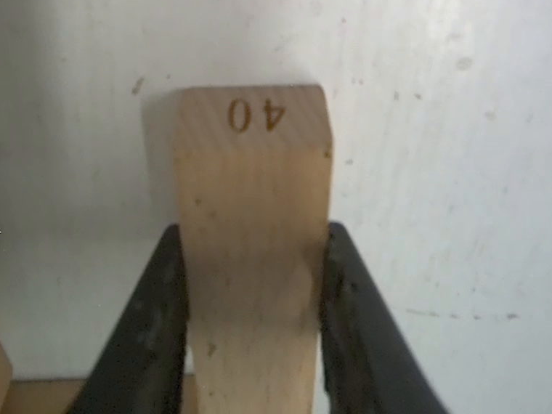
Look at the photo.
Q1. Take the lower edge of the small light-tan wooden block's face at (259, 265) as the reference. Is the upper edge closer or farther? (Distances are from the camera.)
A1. Closer

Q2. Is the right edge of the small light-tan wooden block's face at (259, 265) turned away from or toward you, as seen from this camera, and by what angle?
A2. 1° away from me

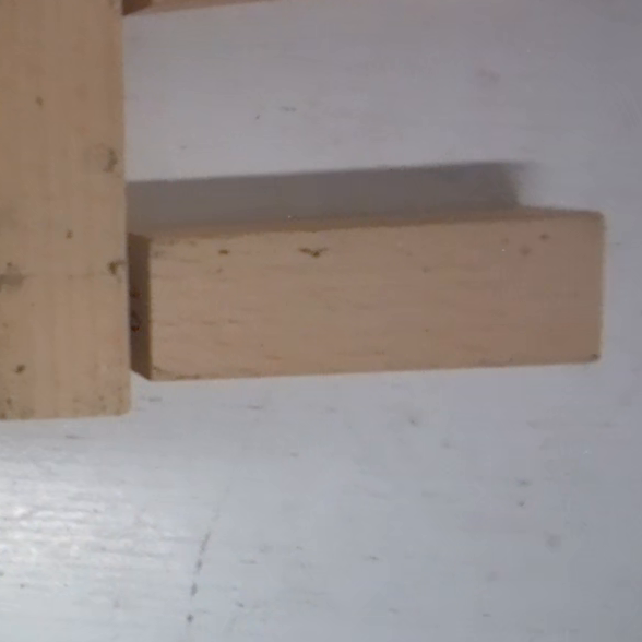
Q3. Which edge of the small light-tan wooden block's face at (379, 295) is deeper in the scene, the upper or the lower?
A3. The lower edge

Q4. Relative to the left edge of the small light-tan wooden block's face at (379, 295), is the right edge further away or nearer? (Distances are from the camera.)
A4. Further away

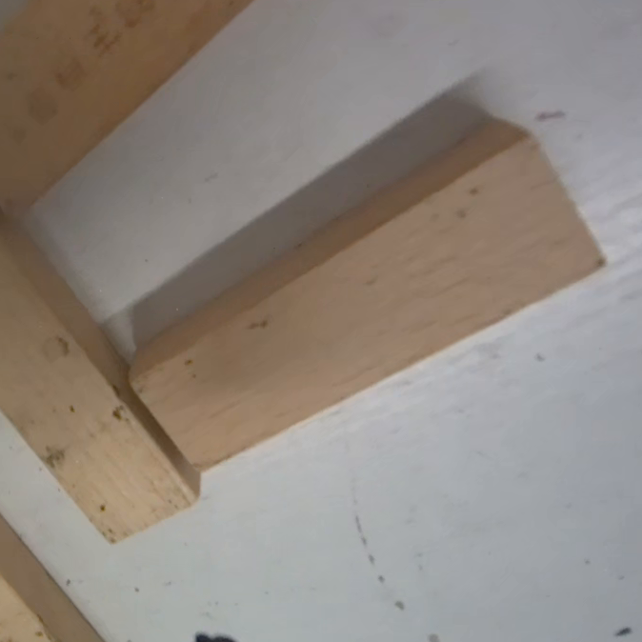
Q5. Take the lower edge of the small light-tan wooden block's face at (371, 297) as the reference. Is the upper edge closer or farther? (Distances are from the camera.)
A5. Closer

